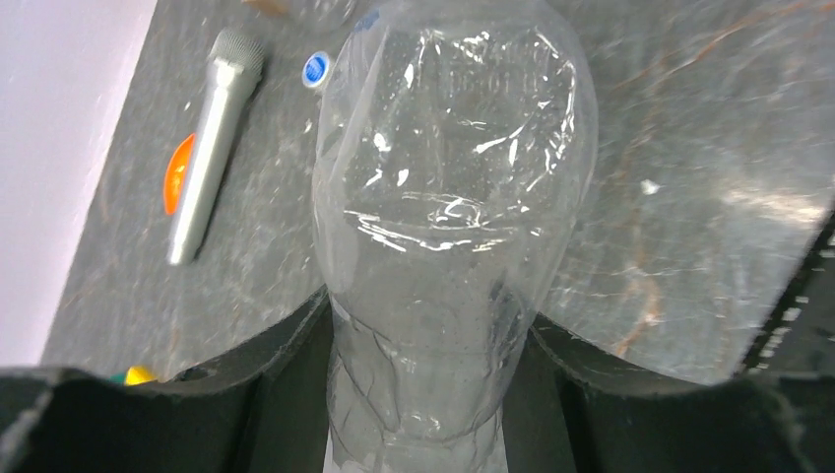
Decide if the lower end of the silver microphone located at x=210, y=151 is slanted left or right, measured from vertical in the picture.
left

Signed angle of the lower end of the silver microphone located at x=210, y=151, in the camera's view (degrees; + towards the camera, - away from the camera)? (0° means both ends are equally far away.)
-11

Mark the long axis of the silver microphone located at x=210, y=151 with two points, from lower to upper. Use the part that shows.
x=177, y=265 and x=244, y=35

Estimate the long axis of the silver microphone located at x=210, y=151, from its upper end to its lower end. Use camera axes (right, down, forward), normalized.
(-0.37, 0.90, 0.21)

